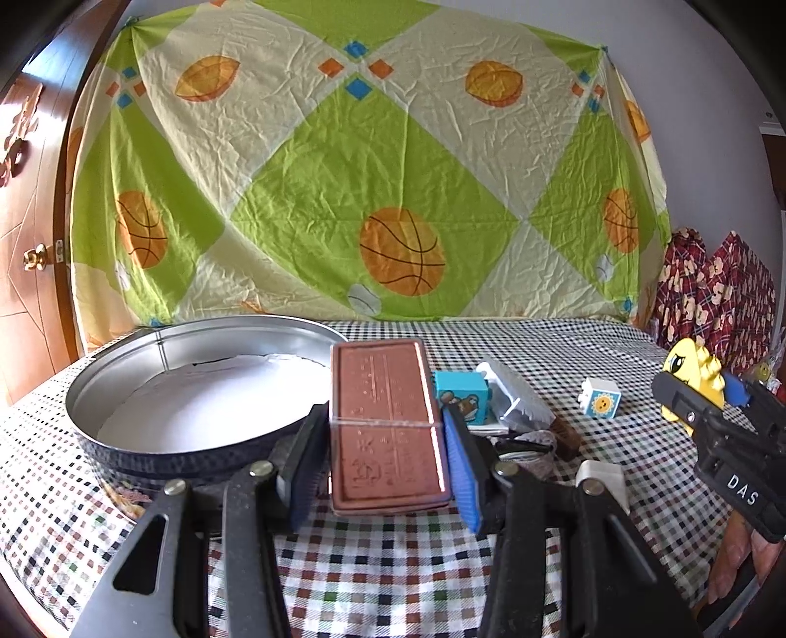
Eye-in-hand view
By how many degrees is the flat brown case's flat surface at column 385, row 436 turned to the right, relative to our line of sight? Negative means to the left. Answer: 2
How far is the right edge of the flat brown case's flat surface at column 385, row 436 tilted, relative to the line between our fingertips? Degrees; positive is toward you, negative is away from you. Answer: -1
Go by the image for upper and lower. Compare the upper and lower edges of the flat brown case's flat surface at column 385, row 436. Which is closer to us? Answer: Lower
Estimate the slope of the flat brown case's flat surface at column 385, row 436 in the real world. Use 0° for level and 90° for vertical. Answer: 29 deg
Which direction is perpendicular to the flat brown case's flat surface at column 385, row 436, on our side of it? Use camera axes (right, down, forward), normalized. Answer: (0.05, -0.71, -0.71)
